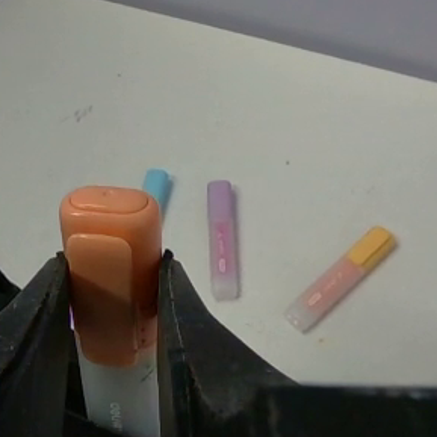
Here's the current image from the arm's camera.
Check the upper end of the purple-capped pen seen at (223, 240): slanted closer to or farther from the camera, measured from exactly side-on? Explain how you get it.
Ends: upper (220, 180); lower (225, 300)
Axis, lower to upper (right, down, forward): x=-0.04, y=-0.90, z=0.42
Result: Farther from the camera.
